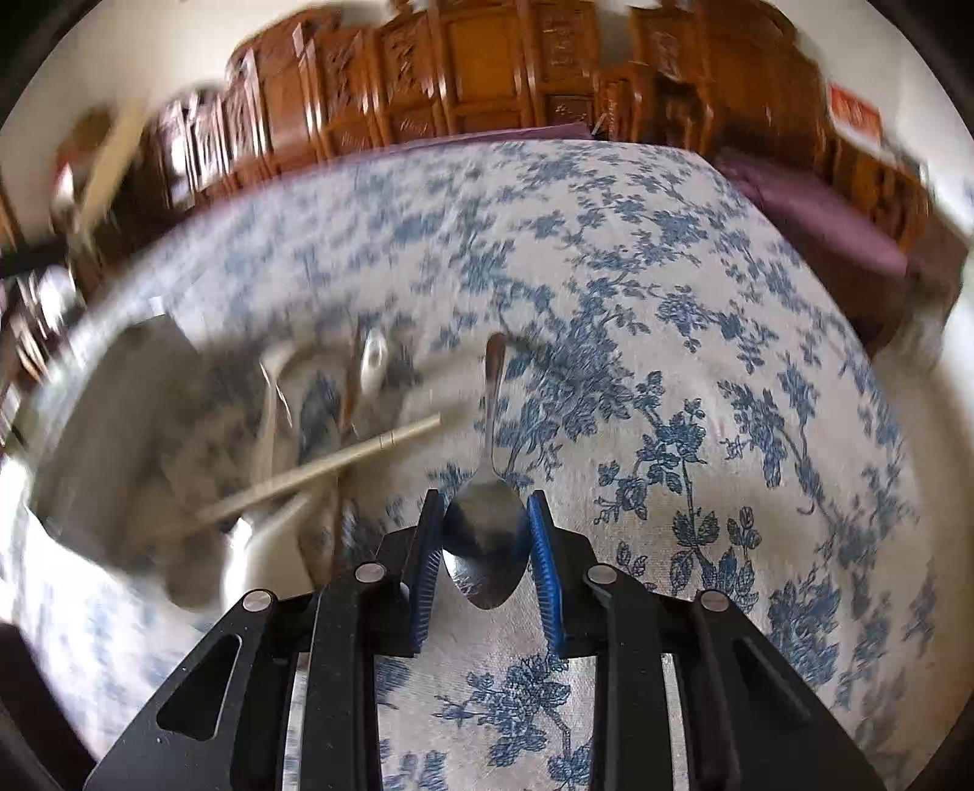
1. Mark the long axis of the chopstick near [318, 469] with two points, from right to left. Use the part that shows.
[442, 417] and [197, 520]
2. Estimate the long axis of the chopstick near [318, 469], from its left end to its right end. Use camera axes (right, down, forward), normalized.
[0.91, -0.37, 0.19]
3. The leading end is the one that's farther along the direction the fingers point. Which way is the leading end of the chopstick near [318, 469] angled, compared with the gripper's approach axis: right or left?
right
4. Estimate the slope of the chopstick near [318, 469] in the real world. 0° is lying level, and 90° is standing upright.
3°
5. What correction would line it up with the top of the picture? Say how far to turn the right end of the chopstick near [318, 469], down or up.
turn it 23° down
